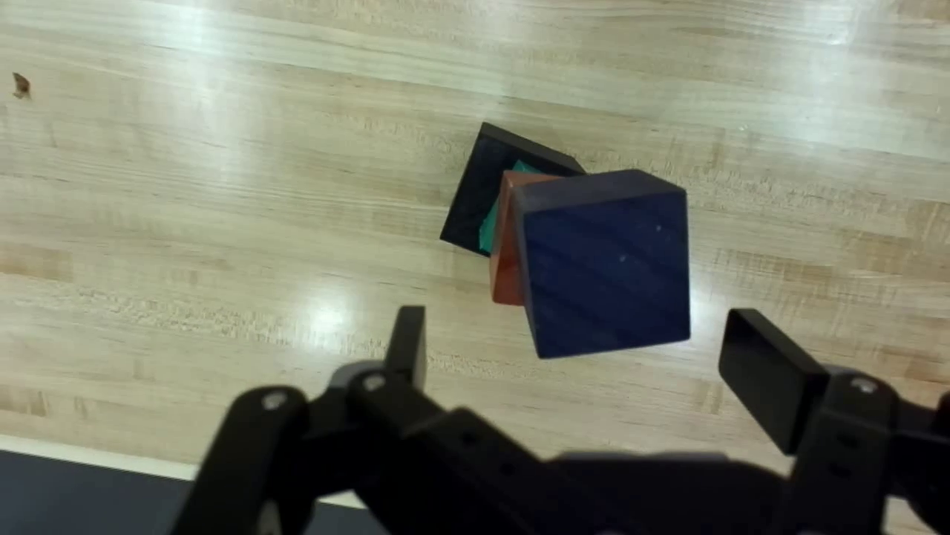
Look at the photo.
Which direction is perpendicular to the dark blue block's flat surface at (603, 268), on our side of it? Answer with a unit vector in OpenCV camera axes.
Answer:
(-0.07, 0.32, -0.95)
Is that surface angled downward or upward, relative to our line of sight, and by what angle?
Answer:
down by 19 degrees
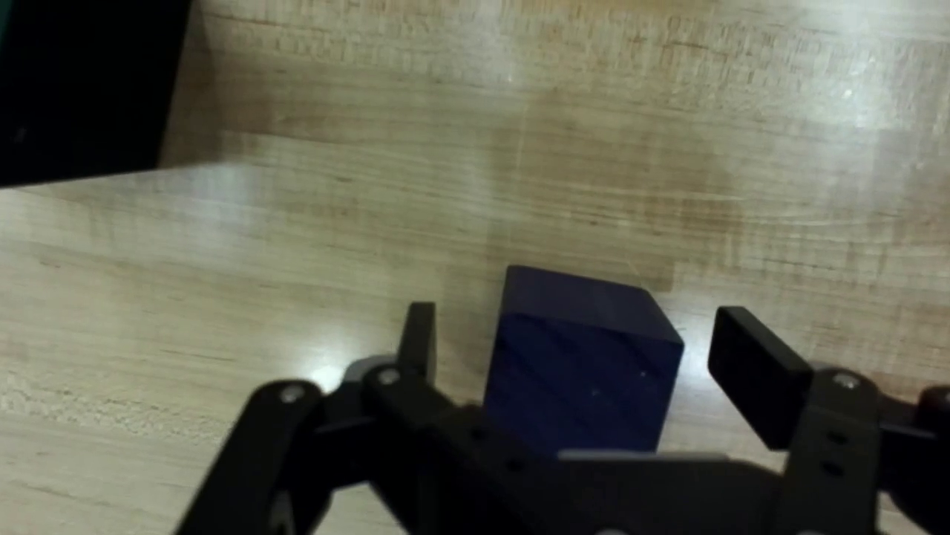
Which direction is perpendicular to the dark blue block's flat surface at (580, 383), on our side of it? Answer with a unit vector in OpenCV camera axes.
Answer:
(-0.10, 0.22, -0.97)
